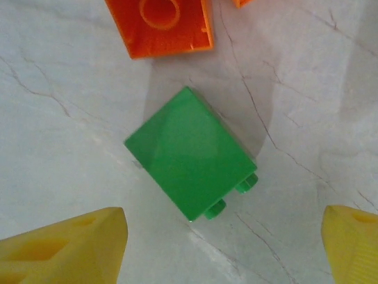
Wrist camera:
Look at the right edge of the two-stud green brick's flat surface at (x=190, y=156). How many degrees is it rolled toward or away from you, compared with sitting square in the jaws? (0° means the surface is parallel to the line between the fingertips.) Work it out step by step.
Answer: Normal (right, down, forward): (-0.22, 0.14, -0.97)
Line between the fingertips: (0.99, -0.01, -0.12)
Result: 6 deg toward
